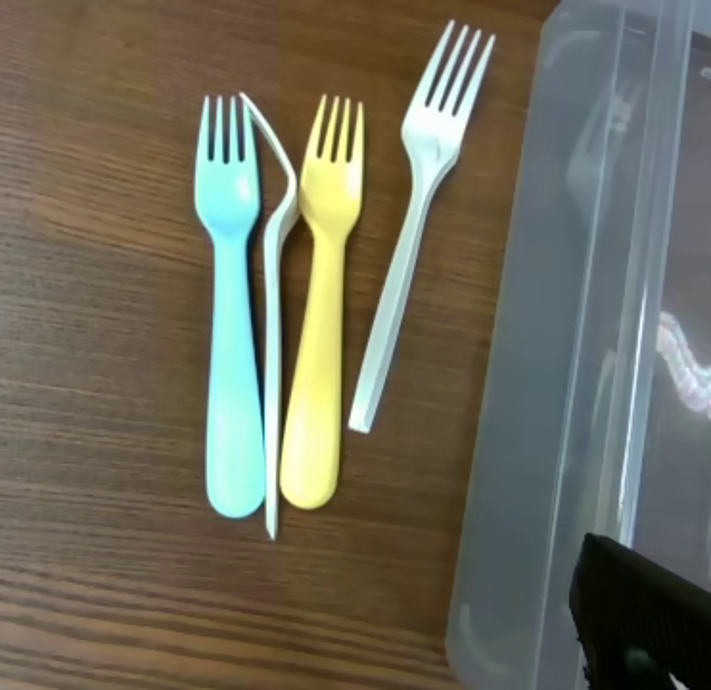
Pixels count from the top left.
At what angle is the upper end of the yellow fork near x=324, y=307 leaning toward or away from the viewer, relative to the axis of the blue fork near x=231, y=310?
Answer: Away from the viewer by 3°
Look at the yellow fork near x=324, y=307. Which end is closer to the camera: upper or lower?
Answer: The lower end
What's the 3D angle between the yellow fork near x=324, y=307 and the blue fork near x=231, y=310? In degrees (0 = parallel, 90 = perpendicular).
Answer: 8°
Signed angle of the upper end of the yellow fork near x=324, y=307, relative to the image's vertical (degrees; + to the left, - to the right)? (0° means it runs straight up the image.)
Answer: -4
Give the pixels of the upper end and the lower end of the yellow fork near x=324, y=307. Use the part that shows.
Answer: x=340, y=97 and x=308, y=509
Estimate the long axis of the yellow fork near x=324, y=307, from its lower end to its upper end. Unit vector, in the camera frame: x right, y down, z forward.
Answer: x=0.07, y=-0.99, z=0.15
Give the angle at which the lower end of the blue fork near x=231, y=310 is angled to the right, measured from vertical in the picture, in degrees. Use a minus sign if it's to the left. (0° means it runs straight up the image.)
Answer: 2
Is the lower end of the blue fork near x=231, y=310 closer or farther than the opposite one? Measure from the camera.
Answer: Closer
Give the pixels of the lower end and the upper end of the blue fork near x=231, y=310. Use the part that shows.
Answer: x=239, y=516 and x=224, y=96
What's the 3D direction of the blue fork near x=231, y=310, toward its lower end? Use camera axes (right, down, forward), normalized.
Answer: x=0.06, y=0.99, z=-0.10
